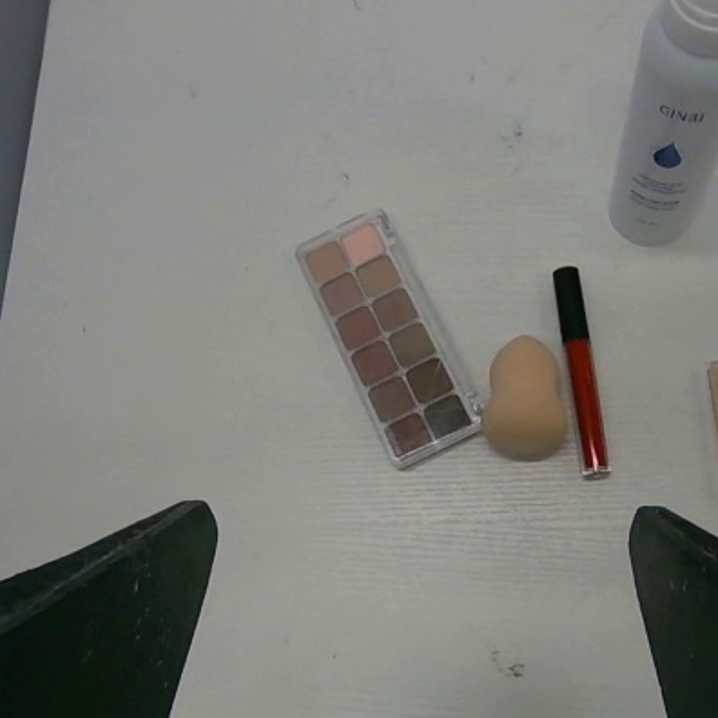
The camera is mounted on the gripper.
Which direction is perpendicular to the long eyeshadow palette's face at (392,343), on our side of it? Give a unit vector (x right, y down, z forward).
x=-0.24, y=-0.31, z=-0.92
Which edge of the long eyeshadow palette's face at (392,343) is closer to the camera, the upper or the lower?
Lower.
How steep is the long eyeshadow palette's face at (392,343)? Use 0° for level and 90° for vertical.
0°.
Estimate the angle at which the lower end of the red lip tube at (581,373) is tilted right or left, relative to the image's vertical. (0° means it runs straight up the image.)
Right by 9°.
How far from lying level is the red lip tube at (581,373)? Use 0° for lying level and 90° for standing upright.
2°.
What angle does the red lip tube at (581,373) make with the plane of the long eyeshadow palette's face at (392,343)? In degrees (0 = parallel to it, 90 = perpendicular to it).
2°.
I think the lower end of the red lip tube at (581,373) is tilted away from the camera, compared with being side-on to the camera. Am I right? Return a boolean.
False
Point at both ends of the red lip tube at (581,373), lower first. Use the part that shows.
(598,478) and (564,267)
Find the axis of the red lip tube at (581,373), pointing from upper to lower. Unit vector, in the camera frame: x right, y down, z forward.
x=0.09, y=0.95, z=-0.30
